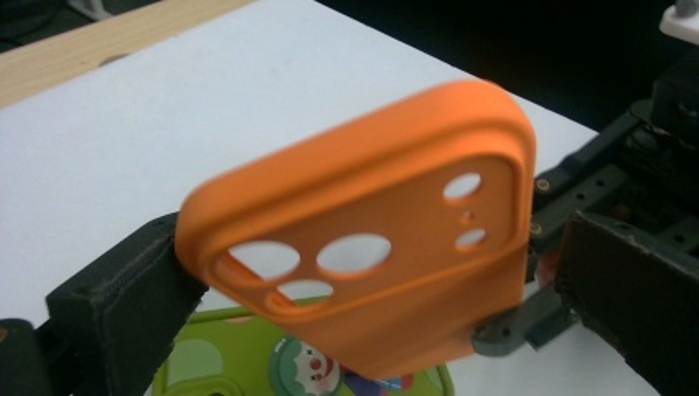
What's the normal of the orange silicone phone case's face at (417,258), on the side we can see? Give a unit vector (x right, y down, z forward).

(0.20, 0.73, -0.65)

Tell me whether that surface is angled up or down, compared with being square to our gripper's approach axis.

Down.

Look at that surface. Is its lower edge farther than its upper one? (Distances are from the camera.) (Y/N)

Y

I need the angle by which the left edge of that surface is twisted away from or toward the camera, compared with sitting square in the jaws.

Toward the camera by 12°.

